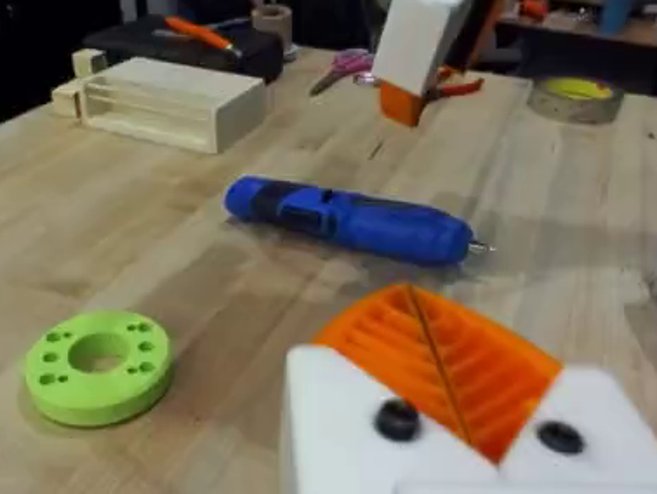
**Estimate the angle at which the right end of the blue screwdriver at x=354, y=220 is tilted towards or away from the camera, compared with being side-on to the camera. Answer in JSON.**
{"direction": "towards", "degrees": 17}

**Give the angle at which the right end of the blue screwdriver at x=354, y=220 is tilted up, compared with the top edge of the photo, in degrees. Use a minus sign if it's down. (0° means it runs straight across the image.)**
-12

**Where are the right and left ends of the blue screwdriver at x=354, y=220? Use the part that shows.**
x=490, y=250 and x=226, y=192

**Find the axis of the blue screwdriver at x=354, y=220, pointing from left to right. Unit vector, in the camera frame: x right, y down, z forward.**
x=0.92, y=0.23, z=-0.31

